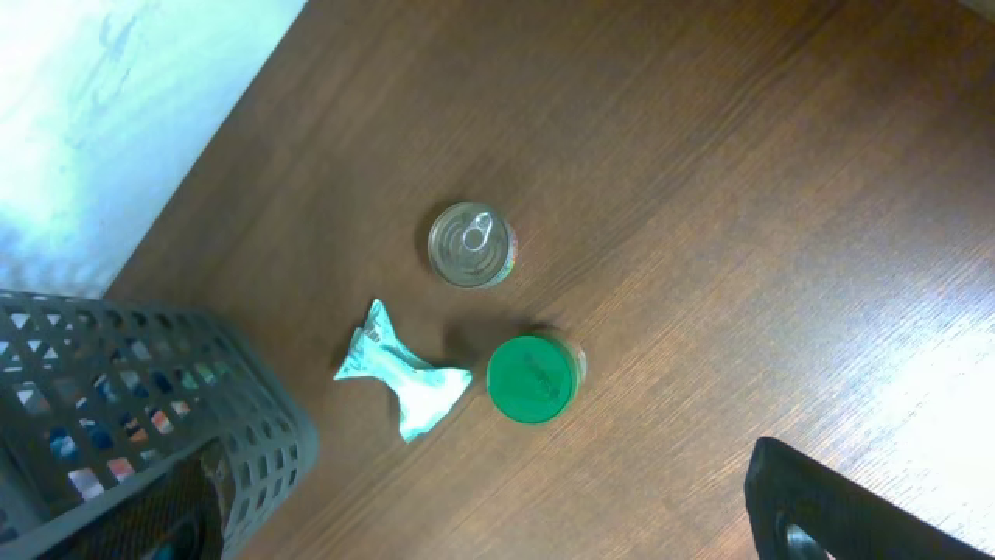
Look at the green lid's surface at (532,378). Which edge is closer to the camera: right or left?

right

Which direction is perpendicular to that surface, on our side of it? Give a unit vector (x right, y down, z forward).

[-0.28, 0.00, -0.96]

